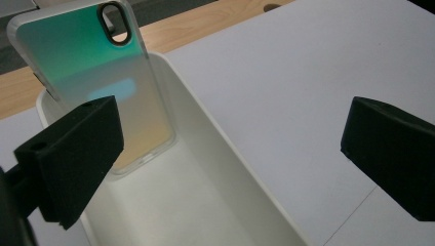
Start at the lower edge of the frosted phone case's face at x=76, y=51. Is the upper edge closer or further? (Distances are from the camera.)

closer

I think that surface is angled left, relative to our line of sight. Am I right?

no

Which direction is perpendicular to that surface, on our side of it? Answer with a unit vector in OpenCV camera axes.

[0.62, 0.55, -0.56]

